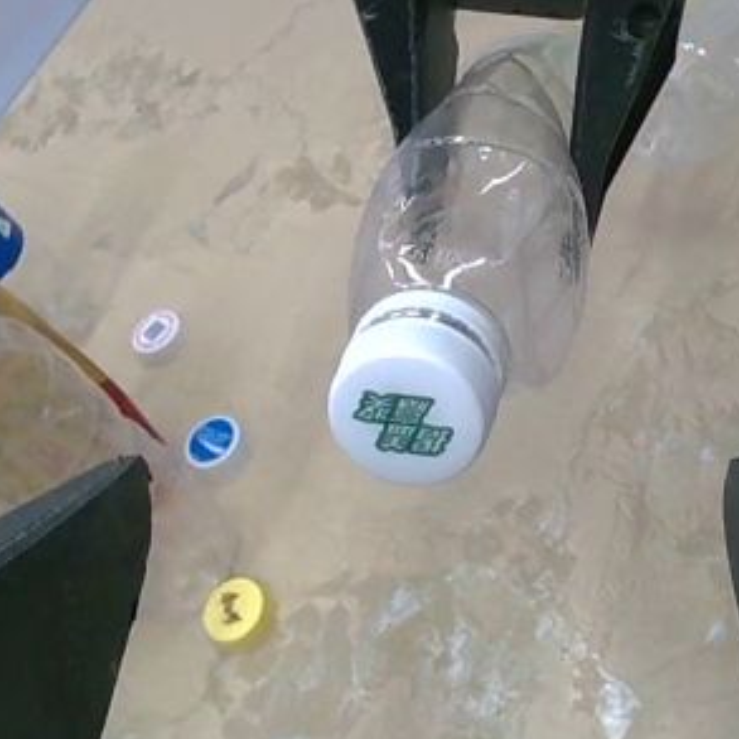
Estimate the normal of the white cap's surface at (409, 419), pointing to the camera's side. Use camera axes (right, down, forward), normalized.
[-0.26, 0.46, -0.85]
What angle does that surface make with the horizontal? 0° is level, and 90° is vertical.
62 degrees
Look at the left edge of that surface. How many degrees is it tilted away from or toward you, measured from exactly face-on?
15 degrees away
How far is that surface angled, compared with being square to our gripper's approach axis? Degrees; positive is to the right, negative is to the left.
-10
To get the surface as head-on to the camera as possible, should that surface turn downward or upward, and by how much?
turn it 31 degrees up
